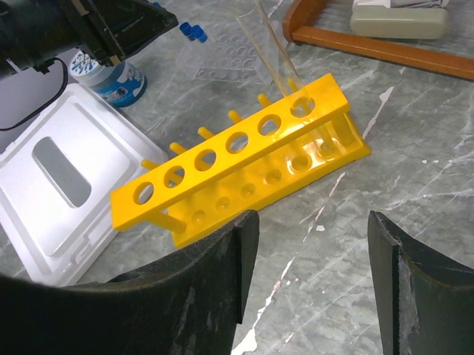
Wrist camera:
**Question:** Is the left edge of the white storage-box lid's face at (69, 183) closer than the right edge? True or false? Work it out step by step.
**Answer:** Normal (right, down, forward): x=-0.50, y=-0.37, z=-0.78
Result: False

